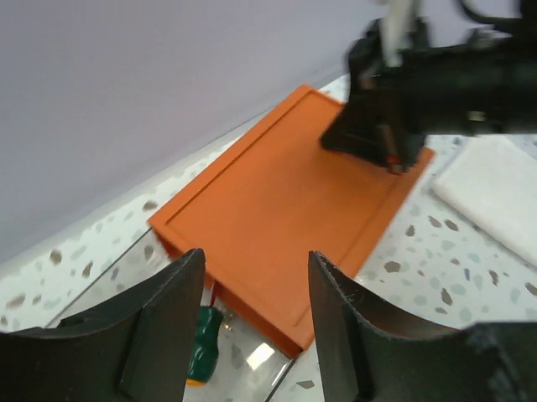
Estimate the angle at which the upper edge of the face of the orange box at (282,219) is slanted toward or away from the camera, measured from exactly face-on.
30 degrees away

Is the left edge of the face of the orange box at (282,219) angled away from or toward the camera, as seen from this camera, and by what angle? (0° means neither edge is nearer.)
4 degrees toward

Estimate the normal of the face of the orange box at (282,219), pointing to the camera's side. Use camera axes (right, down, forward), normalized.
x=0.03, y=-0.54, z=-0.84

